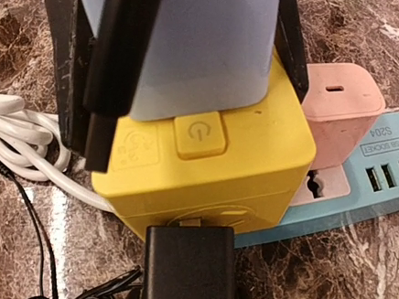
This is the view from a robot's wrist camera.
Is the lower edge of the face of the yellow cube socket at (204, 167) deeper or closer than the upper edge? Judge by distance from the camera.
closer

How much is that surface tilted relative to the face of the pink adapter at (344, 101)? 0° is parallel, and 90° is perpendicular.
7 degrees

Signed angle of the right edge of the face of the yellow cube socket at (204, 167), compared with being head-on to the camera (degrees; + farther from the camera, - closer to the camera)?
-2

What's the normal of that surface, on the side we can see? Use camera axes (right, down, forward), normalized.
x=-0.05, y=-0.42, z=-0.91

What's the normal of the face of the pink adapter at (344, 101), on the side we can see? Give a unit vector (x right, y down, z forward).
x=0.00, y=-0.51, z=-0.86

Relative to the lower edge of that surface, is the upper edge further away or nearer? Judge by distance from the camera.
further away

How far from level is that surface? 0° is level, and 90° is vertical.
2 degrees

